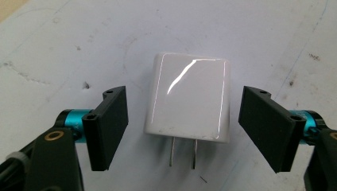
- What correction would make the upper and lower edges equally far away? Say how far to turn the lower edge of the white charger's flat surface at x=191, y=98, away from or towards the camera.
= Turn it away from the camera by 15°
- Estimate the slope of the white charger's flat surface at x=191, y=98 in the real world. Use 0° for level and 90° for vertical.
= 1°
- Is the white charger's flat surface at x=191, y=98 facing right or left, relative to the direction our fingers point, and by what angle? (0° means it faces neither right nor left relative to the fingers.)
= Right by 1°
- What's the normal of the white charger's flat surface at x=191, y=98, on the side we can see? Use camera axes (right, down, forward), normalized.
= [0.01, -0.27, -0.96]
